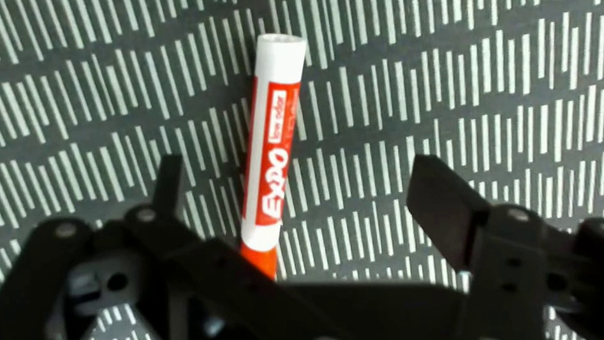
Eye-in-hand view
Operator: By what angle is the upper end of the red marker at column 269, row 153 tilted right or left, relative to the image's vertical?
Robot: 7 deg right
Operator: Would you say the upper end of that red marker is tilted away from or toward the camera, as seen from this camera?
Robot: toward
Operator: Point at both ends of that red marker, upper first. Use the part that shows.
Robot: column 283, row 34 and column 255, row 275
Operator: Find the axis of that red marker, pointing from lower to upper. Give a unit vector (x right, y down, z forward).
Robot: (0.13, -0.92, -0.37)
